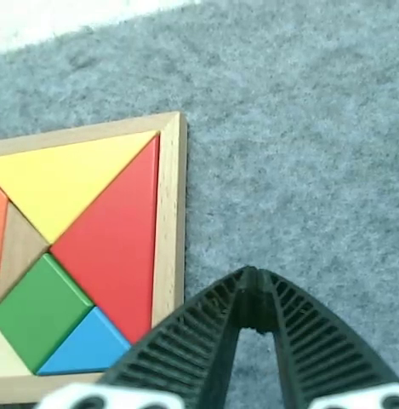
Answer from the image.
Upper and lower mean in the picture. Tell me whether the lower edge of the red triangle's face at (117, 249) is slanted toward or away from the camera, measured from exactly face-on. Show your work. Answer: Normal (right, down, forward): [-0.37, -0.30, -0.88]
Result: toward
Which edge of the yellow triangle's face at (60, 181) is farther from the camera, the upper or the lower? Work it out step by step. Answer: Normal (right, down, forward): [-0.37, -0.31, -0.87]
Result: upper
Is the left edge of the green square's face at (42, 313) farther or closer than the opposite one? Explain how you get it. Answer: Normal (right, down, forward): [-0.39, -0.30, -0.87]
Result: farther
